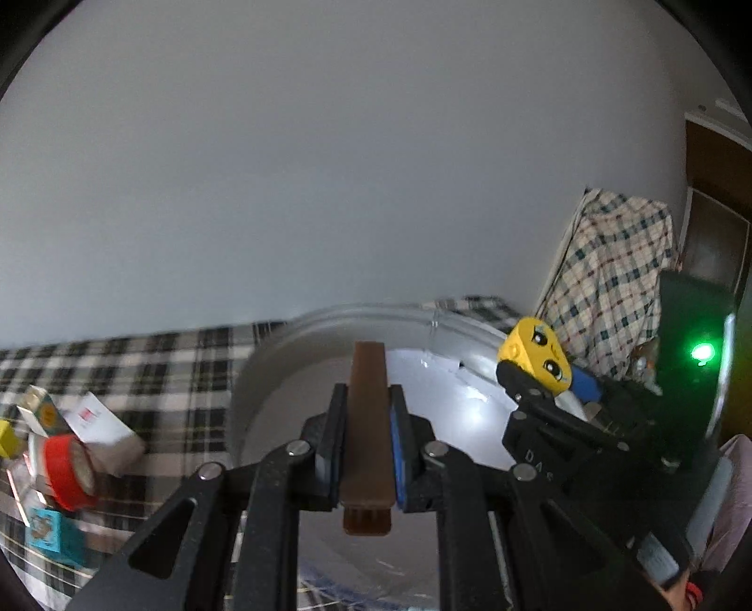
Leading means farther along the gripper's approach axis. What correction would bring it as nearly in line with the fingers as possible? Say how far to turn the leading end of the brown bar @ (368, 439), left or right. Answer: turn it left by 2 degrees
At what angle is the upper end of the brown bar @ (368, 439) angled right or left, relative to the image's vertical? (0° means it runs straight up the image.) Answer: right by 1 degree
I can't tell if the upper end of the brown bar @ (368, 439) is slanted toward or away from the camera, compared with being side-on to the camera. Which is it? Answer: away from the camera
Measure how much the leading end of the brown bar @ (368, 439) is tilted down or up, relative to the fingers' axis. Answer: up by 13 degrees
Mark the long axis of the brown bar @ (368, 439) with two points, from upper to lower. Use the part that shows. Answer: (370, 341) and (366, 535)
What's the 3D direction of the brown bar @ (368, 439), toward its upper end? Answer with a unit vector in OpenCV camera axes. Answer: (-0.01, -0.43, 0.90)
